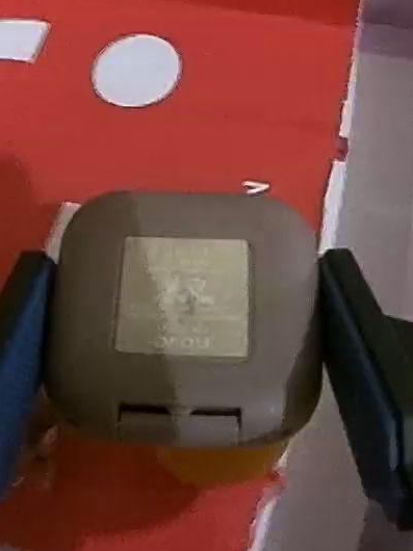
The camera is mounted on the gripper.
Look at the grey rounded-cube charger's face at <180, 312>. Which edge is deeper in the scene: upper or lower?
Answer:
Upper.
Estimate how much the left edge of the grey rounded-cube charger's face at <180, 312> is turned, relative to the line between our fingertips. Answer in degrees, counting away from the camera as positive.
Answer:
2
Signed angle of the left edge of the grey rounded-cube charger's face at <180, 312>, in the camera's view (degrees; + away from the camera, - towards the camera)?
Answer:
2
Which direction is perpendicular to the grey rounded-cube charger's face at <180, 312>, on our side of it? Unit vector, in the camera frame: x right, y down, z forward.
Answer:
(0.01, -0.30, -0.95)
